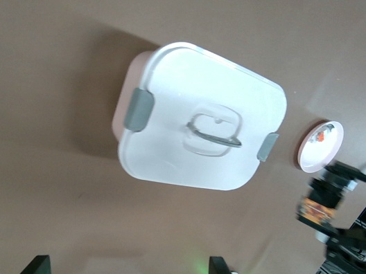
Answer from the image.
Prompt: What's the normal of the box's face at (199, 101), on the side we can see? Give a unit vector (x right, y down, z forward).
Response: x=0.50, y=0.36, z=-0.79

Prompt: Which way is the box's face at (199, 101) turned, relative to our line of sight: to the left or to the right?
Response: Right

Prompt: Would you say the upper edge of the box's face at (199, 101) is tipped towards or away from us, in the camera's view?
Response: Towards

